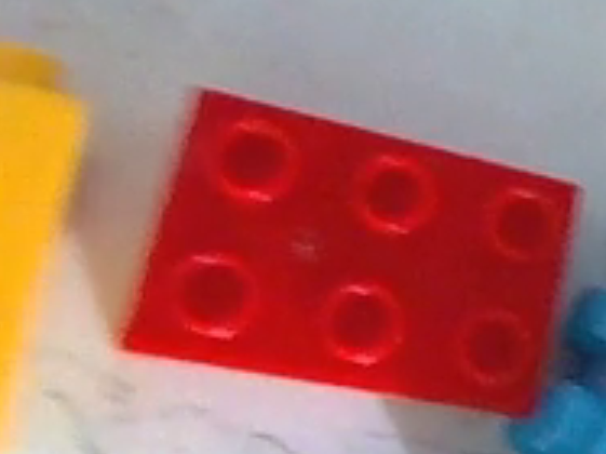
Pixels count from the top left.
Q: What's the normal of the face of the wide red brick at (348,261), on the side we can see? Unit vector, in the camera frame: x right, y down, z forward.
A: [0.11, -0.11, -0.99]
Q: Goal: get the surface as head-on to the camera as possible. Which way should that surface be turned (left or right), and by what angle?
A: turn it left by 8°
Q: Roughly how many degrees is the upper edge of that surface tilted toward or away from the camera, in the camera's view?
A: away from the camera by 5°
